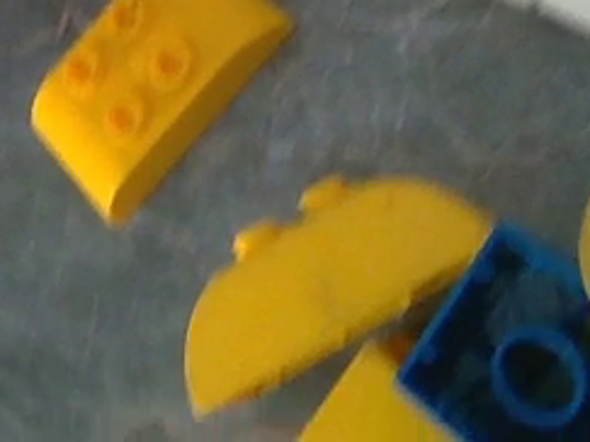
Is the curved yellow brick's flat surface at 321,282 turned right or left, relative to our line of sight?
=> Left
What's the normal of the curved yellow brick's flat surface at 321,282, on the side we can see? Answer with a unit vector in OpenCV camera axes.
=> (-0.30, -0.03, -0.95)
